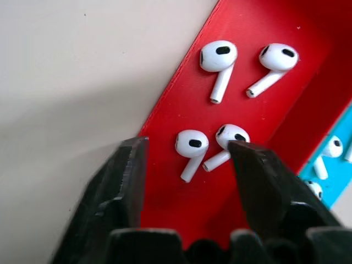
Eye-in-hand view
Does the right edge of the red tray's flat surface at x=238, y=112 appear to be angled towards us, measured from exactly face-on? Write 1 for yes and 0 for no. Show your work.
Normal (right, down, forward): x=0.17, y=0.23, z=-0.96
Result: 0
